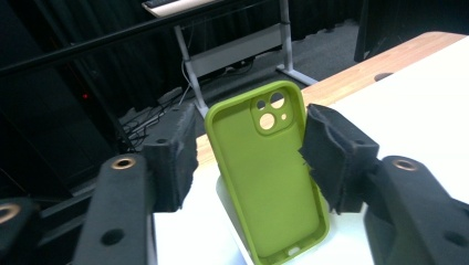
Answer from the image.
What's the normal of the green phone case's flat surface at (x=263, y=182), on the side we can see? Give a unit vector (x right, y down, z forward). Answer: [0.31, 0.21, -0.93]
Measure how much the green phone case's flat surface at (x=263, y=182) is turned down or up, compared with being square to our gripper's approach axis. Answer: Up by 5 degrees
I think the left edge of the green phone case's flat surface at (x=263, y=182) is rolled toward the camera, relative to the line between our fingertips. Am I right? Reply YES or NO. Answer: YES
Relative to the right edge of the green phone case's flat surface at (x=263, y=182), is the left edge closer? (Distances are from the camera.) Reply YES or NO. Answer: YES
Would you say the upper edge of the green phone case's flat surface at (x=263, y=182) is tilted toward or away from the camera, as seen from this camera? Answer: Toward
